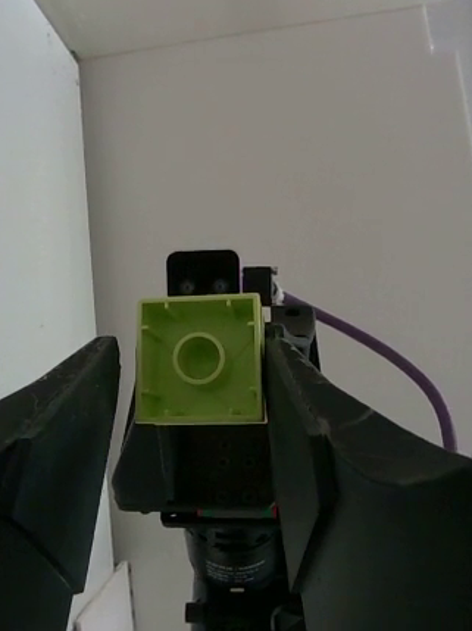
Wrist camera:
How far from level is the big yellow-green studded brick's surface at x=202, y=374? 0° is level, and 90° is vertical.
88 deg
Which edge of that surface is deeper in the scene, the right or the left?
left
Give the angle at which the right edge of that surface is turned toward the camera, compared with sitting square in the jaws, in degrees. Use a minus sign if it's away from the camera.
8
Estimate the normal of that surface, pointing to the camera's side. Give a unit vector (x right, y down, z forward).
[-0.11, -0.11, -0.99]
